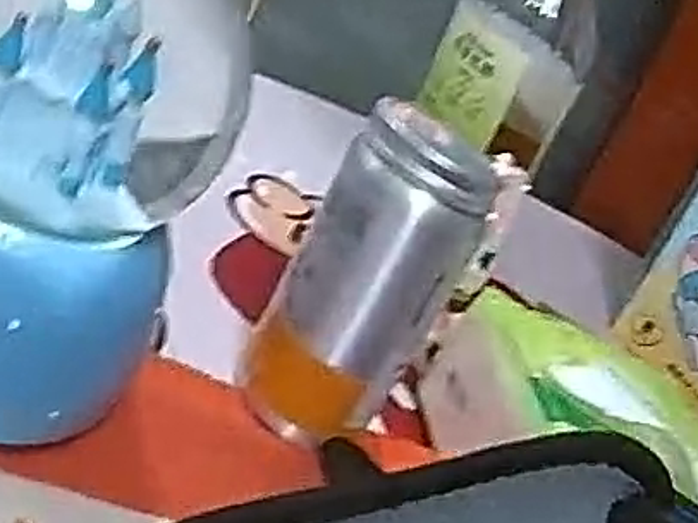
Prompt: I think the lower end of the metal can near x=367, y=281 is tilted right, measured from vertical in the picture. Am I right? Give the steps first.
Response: Ends: lower x=276, y=430; upper x=449, y=127
Result: Nope

